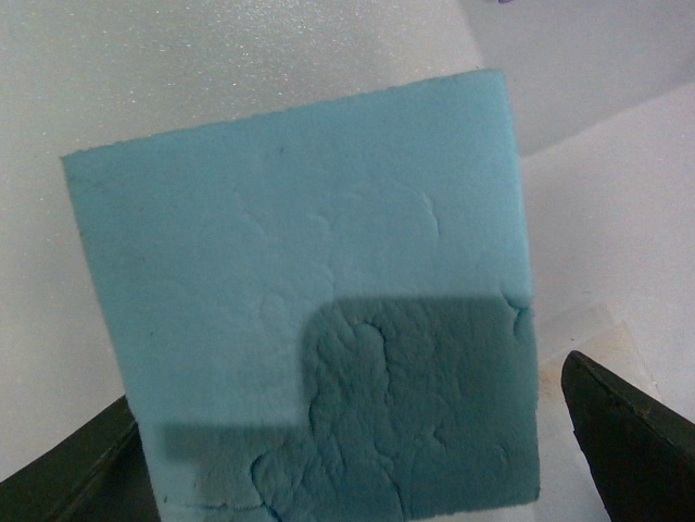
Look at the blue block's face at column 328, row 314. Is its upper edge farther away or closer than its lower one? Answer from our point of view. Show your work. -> Normal (right, down, forward): (0.02, 0.11, -0.99)
Result: closer
